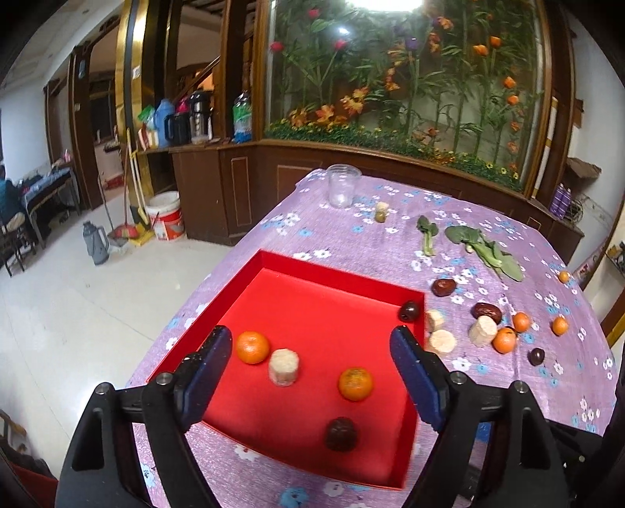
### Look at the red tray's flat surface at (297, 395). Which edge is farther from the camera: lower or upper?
the upper edge

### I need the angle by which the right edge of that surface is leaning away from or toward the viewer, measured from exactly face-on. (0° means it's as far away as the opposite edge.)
away from the viewer by 1°

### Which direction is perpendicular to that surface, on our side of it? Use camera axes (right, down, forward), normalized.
x=0.07, y=-0.81, z=-0.58

